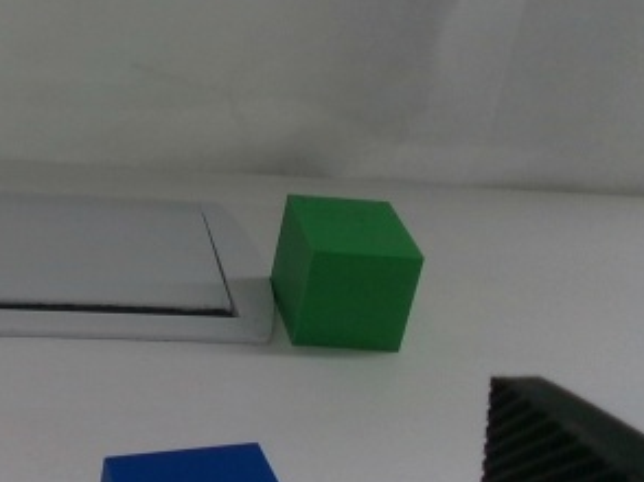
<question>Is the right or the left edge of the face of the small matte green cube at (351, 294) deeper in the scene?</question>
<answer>Right</answer>
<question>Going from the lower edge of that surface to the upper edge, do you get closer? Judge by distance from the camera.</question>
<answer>Yes</answer>
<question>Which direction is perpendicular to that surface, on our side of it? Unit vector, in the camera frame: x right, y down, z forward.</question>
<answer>[0.23, 0.53, -0.82]</answer>
